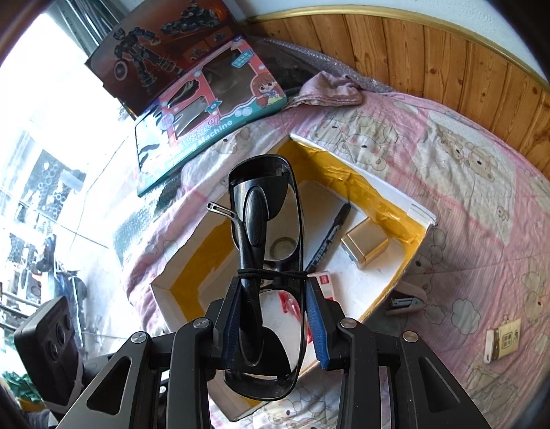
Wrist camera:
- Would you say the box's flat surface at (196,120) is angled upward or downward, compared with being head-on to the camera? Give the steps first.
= Normal (right, down, forward): x=-0.28, y=-0.09, z=-0.96
Result: Up
